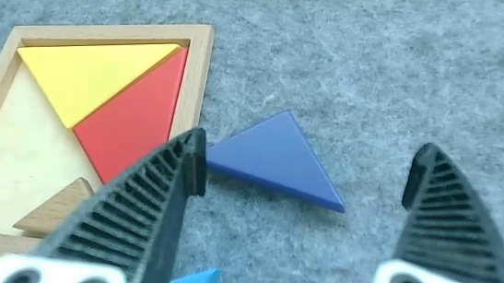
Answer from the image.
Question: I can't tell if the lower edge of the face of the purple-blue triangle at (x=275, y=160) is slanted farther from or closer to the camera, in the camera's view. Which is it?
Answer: Closer

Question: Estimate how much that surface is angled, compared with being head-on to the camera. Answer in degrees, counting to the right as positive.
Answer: -7

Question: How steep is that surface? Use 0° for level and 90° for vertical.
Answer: 1°

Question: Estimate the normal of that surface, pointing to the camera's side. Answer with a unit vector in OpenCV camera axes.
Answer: [-0.16, -0.37, -0.91]

